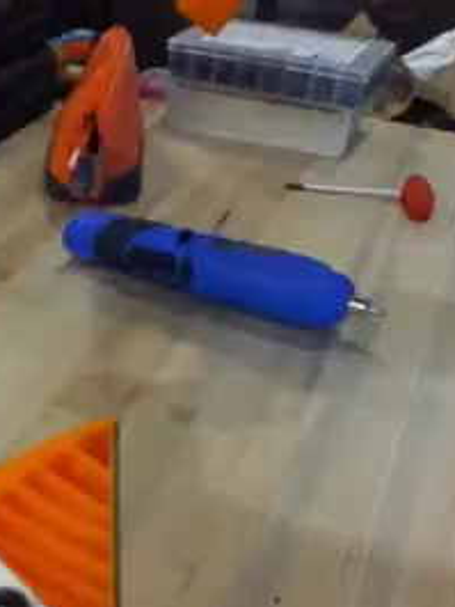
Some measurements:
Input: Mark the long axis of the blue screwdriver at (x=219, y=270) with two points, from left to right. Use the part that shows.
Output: (x=64, y=227) and (x=379, y=315)
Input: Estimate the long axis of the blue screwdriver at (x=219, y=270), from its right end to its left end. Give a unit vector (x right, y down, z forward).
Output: [-0.91, -0.28, 0.29]
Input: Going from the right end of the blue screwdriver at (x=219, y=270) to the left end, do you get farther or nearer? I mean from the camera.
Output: Farther.
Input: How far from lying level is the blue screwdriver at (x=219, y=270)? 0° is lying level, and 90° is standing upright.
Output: 1 degree.
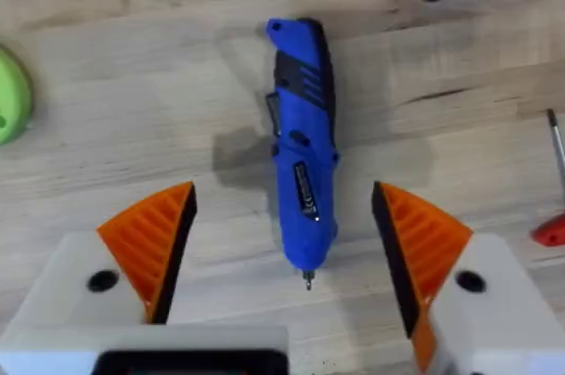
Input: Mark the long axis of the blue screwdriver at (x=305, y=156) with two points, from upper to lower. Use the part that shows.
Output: (x=300, y=17) and (x=309, y=290)
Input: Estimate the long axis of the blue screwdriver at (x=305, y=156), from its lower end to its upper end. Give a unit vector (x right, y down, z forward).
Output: [-0.04, -0.98, -0.20]
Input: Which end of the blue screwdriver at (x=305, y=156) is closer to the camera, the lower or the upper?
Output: The upper end.
